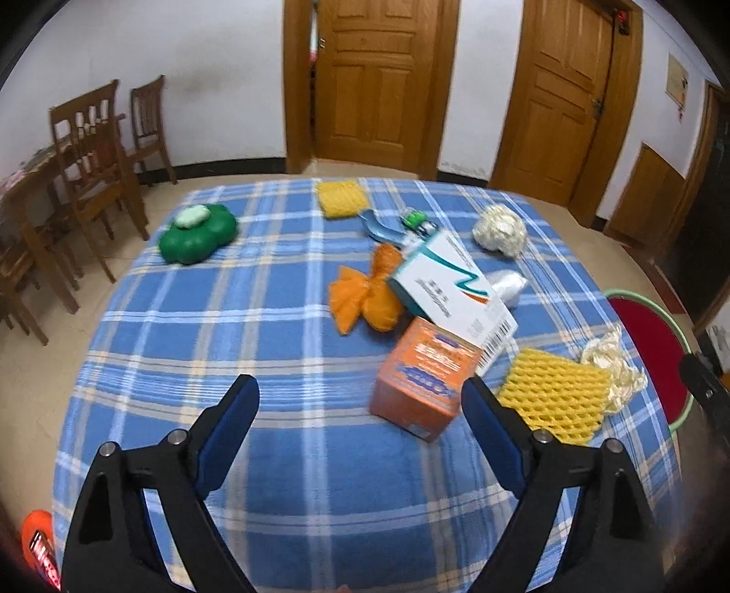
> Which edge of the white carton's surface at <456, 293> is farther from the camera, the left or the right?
Right
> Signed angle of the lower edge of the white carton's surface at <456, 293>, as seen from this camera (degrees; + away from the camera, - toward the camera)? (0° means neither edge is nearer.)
-5
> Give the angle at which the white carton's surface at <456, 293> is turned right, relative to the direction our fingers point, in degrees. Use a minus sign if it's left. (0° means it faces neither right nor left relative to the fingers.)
14
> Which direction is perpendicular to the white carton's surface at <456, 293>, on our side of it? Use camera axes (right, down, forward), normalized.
x=0.25, y=-0.06, z=-0.97
